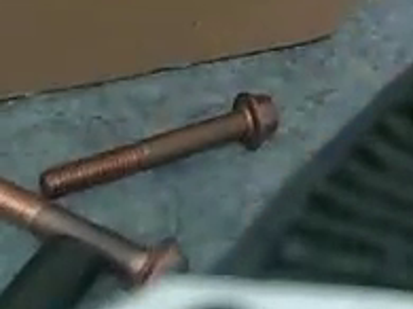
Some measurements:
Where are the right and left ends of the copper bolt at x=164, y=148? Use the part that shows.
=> x=277, y=113 and x=40, y=186
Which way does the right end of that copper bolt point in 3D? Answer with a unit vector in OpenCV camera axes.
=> [0.88, -0.25, 0.40]
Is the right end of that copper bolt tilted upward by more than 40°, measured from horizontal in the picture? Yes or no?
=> No.
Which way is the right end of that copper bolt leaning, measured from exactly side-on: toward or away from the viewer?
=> Away from the viewer.
